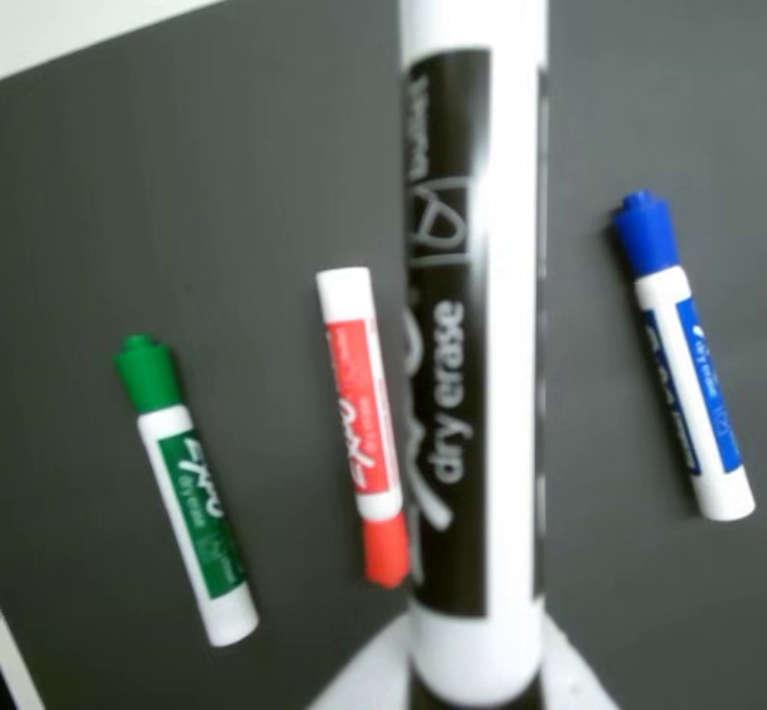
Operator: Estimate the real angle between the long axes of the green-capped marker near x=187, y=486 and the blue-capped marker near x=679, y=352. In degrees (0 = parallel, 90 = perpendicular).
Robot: 2 deg
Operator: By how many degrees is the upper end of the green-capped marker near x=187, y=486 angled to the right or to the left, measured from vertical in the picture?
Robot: 19 deg to the left
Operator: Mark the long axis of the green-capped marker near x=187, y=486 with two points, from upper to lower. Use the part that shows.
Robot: x=134, y=335 and x=241, y=639
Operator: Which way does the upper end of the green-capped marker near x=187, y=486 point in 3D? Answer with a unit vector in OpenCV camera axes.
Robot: x=-0.29, y=-0.96, z=-0.03
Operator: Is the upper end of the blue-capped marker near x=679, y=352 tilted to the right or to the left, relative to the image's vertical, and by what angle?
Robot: 16 deg to the left
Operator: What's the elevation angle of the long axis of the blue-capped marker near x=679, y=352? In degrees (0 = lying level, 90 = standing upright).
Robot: 1 deg
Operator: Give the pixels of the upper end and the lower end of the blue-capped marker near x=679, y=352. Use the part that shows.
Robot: x=635, y=192 and x=727, y=521
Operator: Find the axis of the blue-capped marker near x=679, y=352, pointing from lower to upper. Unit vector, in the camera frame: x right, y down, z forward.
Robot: x=-0.31, y=-0.95, z=-0.03
